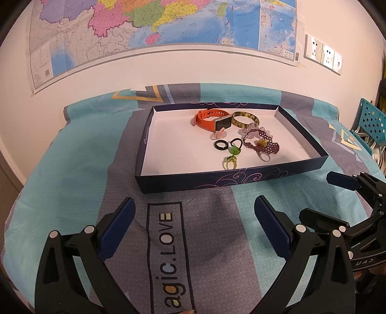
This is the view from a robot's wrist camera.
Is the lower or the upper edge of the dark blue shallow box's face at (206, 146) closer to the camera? Lower.
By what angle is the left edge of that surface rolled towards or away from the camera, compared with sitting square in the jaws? 0°.
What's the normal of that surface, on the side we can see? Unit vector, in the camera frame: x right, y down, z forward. [0.00, -0.71, -0.70]
